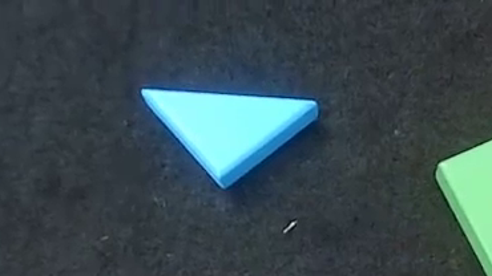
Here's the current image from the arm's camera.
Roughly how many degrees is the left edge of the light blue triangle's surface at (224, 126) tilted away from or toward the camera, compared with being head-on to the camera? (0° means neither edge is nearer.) Away by 13°.
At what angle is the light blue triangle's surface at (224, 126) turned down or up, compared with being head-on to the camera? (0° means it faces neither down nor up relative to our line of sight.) Up by 30°.
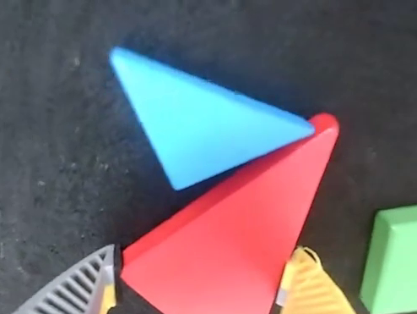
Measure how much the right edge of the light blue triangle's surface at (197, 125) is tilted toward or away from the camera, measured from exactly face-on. Away by 9°.
